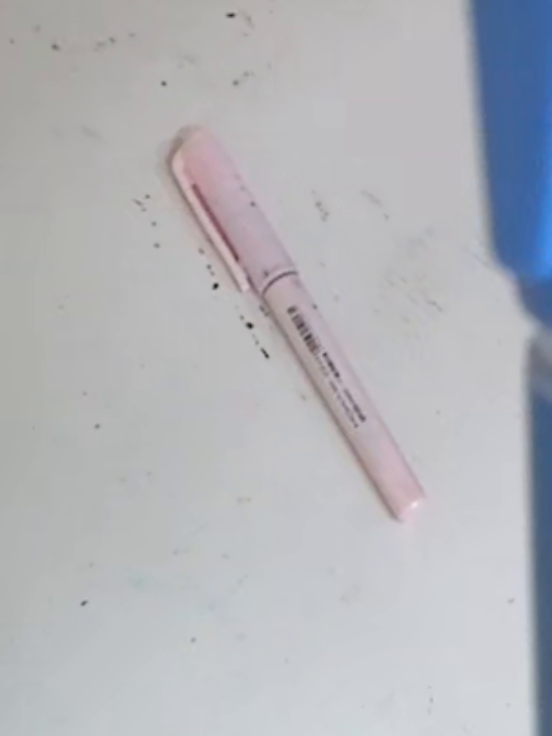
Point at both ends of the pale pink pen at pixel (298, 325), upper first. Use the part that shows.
(180, 133) and (413, 513)

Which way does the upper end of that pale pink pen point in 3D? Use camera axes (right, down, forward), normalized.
(-0.50, -0.79, 0.35)

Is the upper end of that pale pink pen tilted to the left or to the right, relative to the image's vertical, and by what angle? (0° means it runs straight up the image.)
32° left

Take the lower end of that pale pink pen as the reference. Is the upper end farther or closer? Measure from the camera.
farther

